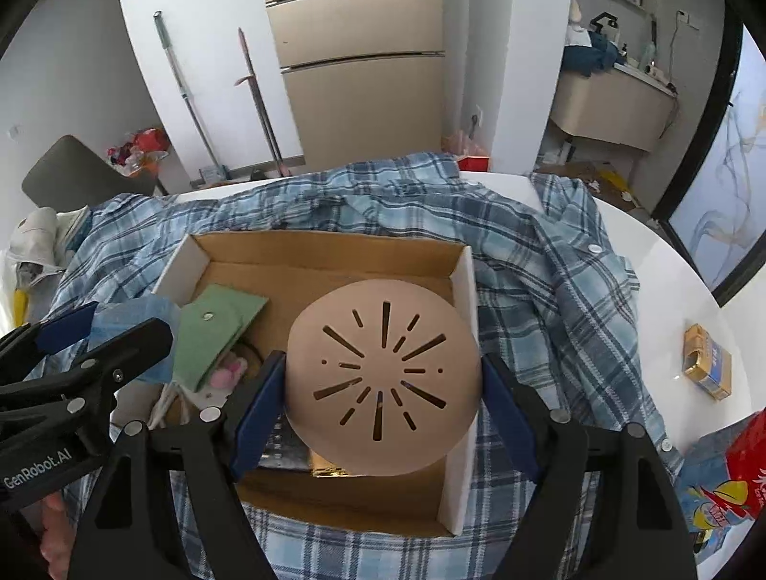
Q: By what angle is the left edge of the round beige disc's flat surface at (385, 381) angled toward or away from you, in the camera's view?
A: toward by 2 degrees
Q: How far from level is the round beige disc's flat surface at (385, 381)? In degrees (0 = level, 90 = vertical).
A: 6 degrees
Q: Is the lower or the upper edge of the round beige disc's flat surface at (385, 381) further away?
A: upper
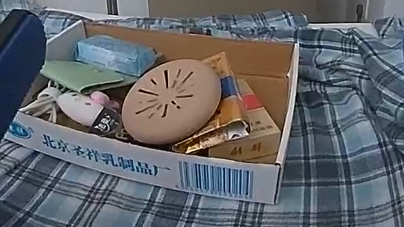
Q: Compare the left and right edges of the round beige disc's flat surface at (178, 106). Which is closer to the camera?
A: right
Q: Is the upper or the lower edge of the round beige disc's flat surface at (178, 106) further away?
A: upper
